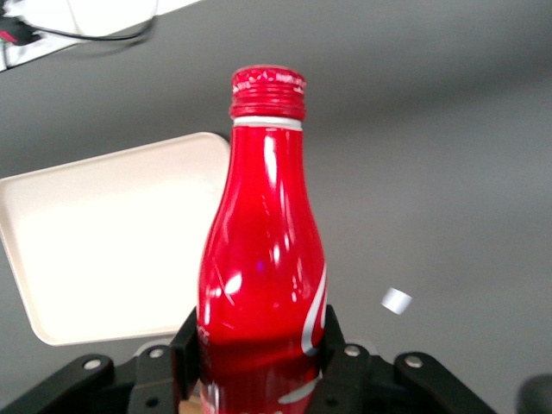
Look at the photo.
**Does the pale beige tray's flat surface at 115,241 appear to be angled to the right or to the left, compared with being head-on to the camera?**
left

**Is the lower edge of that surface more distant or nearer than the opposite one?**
more distant

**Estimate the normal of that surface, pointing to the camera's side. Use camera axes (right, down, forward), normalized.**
x=-0.16, y=0.14, z=-0.98

